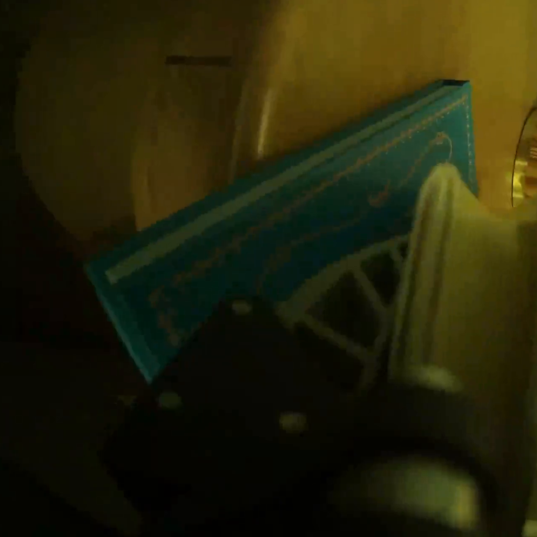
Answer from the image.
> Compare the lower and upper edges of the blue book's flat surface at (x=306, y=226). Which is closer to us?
Upper
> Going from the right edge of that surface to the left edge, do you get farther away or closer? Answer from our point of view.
Closer
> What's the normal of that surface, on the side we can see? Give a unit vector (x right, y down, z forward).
(0.62, 0.26, -0.74)
